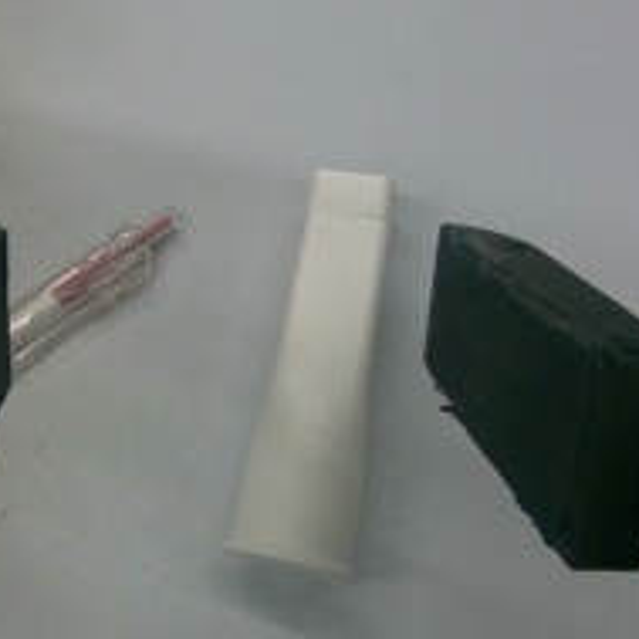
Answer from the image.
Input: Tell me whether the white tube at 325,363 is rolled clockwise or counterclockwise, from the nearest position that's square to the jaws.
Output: Clockwise.
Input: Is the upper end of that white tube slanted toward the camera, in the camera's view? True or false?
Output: False.
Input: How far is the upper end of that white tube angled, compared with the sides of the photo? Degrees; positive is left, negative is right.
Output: -10
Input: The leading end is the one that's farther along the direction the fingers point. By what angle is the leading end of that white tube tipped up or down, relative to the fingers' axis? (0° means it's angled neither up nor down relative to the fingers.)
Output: Up by 48°.
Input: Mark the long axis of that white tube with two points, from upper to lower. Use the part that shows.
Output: 357,173 and 290,565
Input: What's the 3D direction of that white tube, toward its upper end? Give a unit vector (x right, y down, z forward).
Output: (0.17, -0.92, 0.35)
